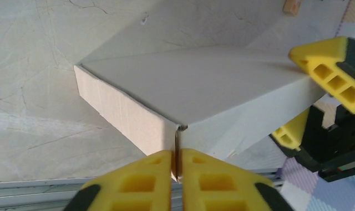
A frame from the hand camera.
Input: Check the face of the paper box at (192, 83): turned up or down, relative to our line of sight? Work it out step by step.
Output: Normal (right, down, forward): x=0.02, y=-0.90, z=-0.43
Result: Up.
